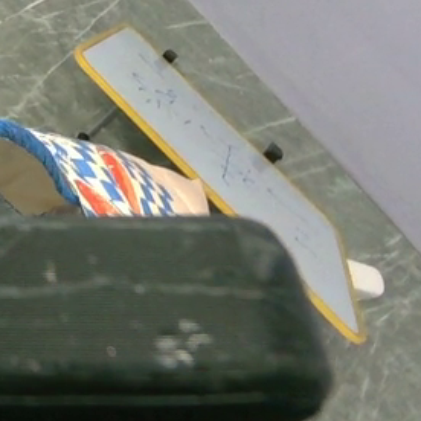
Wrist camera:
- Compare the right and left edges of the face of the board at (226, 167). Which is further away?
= right
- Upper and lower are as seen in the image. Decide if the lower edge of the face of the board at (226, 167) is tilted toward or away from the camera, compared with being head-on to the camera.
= toward
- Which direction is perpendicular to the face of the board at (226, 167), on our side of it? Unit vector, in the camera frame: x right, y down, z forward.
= (0.74, -0.59, -0.32)
